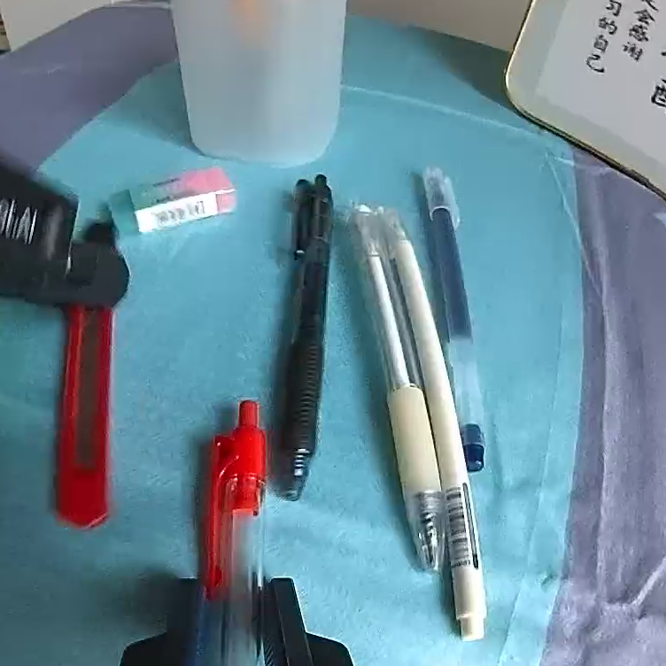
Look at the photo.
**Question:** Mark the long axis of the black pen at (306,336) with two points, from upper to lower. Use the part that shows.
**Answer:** (317,175) and (292,499)

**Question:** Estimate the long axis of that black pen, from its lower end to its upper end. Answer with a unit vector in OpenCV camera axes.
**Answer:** (0.04, -0.76, 0.65)

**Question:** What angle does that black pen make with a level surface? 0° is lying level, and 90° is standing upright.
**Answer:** 1°.

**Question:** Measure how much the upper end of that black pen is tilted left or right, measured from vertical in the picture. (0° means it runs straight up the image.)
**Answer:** Right by 4°.

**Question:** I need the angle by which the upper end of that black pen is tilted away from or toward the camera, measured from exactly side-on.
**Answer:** Away from the camera by 44°.

